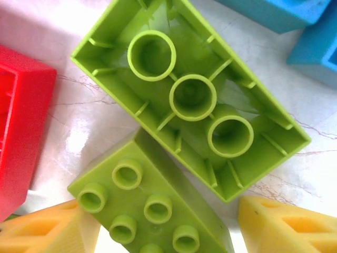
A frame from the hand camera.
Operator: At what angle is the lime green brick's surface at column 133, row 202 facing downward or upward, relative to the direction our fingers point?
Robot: 10 degrees up
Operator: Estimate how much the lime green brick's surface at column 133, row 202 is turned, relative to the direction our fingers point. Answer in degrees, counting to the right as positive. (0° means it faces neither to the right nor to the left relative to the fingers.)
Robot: -4
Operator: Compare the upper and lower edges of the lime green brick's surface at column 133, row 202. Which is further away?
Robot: Lower
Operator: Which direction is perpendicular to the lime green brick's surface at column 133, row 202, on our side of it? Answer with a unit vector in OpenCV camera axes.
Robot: x=-0.07, y=0.28, z=-0.96
